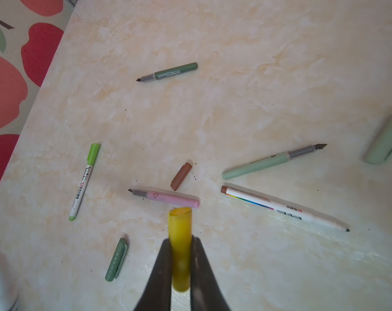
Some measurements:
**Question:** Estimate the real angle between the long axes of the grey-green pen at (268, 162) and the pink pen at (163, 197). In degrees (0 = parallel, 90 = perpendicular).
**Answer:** 24 deg

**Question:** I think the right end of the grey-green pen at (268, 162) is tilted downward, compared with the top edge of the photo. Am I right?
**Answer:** no

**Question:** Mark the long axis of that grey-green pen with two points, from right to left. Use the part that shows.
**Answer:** (326, 144) and (222, 176)

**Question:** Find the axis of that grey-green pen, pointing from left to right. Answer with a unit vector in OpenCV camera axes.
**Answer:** [0.91, -0.32, -0.26]

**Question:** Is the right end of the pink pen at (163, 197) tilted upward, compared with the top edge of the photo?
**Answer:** no

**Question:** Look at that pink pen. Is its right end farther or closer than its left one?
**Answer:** closer

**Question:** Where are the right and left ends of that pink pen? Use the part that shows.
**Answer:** (199, 205) and (128, 190)

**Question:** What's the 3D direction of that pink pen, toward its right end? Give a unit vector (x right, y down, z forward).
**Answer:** [0.95, 0.09, -0.29]

